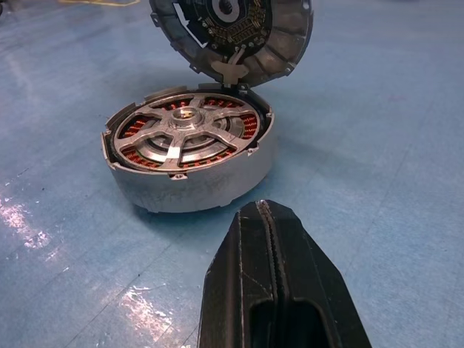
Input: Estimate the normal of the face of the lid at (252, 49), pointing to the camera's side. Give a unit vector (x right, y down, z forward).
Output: (-0.51, 0.44, -0.74)
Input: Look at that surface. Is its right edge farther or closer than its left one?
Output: Closer
